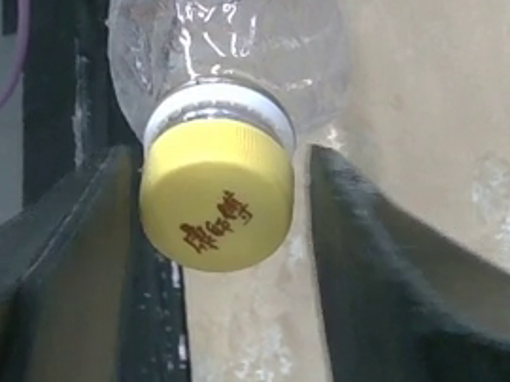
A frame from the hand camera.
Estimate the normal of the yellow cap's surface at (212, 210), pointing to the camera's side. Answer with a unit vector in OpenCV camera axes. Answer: [-0.04, 0.58, -0.81]
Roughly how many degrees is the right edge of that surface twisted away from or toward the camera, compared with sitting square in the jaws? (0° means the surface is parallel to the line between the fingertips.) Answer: toward the camera by 4 degrees
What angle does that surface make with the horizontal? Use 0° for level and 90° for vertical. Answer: 48 degrees
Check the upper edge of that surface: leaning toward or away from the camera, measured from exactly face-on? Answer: toward the camera
